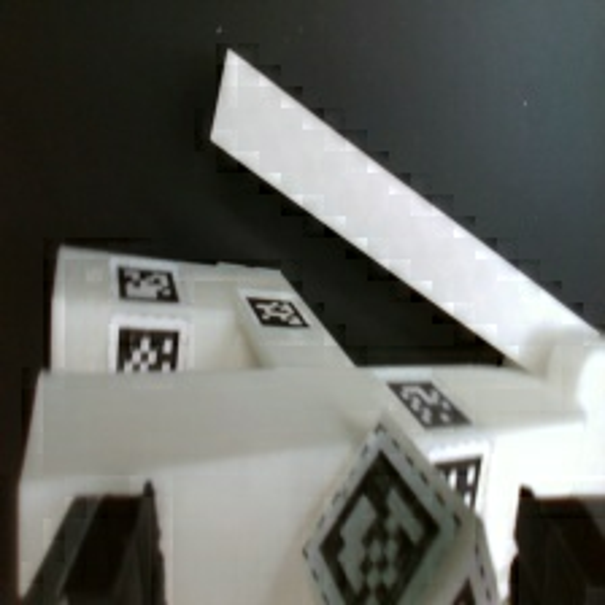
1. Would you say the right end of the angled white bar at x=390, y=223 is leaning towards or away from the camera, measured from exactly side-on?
Away.
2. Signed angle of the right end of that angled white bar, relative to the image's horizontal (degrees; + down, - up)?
37
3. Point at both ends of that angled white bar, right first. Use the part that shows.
x=585, y=368 and x=220, y=95
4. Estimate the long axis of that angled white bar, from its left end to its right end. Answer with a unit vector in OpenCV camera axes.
(0.92, 0.36, 0.14)
